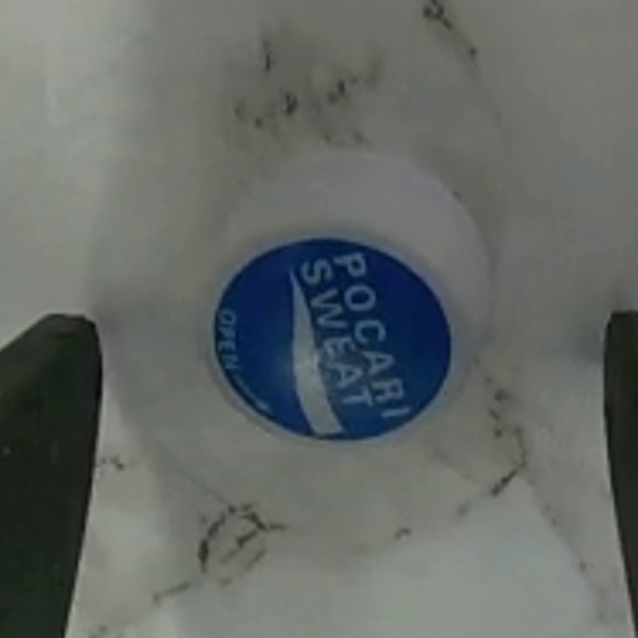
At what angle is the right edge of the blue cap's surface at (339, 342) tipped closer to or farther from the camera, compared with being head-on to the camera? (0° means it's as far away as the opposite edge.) closer by 8°
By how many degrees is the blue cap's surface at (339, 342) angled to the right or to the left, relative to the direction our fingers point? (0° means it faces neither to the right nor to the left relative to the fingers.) left by 5°
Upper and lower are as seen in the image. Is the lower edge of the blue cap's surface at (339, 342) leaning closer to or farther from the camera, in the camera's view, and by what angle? farther by 31°
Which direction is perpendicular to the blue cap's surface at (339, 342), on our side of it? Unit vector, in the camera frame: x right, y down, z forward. x=-0.13, y=0.50, z=-0.86
